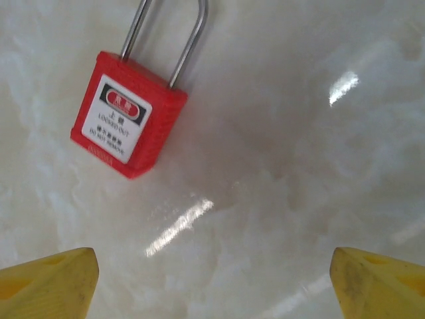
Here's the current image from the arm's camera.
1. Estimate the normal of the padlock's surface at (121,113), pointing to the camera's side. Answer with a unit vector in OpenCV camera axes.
x=-0.25, y=0.25, z=-0.94
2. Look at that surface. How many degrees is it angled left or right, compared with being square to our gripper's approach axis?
Left by 15°
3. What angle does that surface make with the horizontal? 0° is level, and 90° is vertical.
2°
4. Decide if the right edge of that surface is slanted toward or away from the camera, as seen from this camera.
Toward the camera
